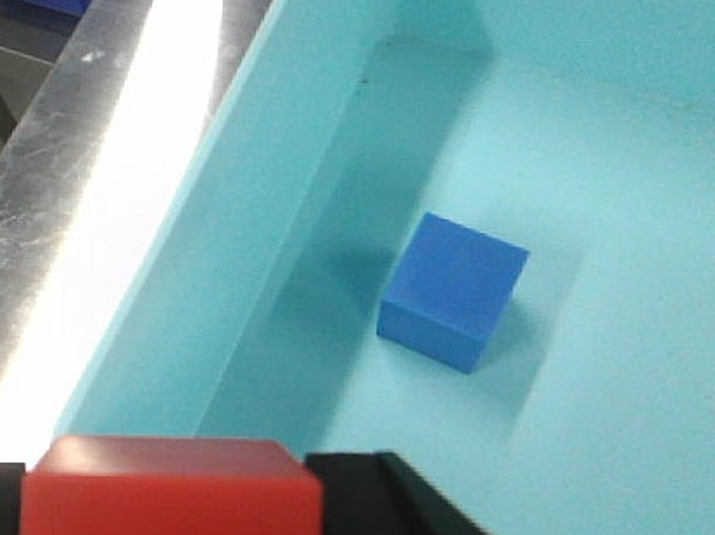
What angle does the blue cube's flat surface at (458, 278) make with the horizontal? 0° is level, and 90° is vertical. 2 deg
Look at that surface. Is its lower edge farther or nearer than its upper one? nearer
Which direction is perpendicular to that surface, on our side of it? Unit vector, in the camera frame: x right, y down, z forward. [0.01, -0.44, -0.90]
